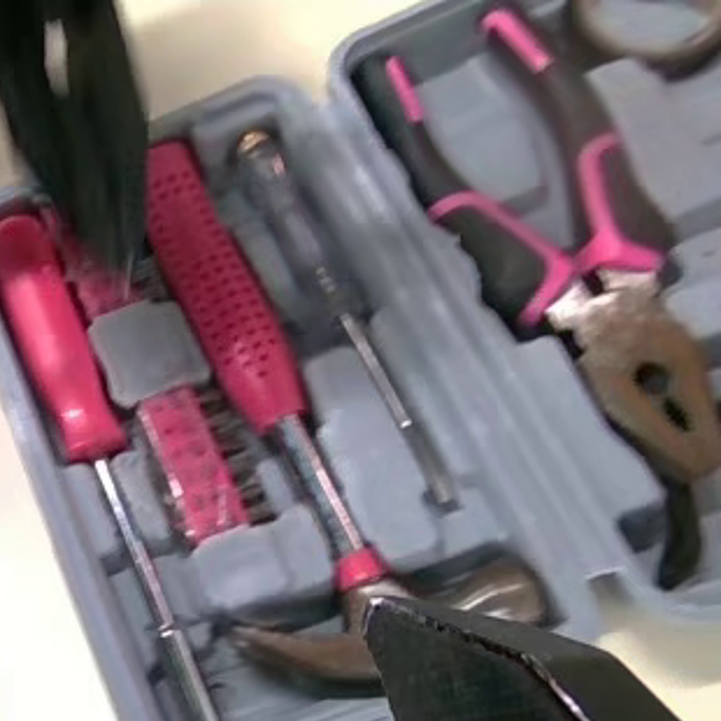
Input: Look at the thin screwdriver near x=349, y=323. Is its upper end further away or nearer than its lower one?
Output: Further away
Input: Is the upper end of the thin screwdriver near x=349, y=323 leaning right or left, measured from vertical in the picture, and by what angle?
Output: Left by 30°
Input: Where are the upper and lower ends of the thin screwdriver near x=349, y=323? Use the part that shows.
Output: x=241, y=138 and x=455, y=507
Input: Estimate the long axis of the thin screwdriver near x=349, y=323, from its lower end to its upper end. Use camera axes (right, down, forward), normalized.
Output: [-0.45, -0.79, 0.43]
